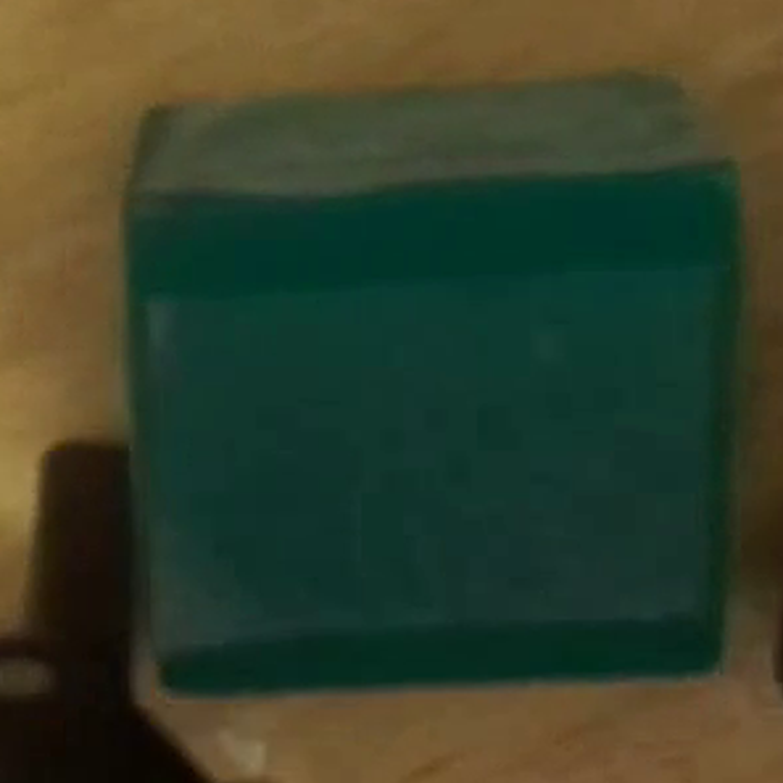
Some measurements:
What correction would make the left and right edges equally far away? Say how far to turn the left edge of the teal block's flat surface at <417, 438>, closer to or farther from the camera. Turn it farther from the camera by 4°.
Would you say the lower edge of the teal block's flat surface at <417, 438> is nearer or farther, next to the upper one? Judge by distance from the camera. Farther.
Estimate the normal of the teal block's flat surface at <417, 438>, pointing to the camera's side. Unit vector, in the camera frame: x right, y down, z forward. [0.06, 0.36, -0.93]
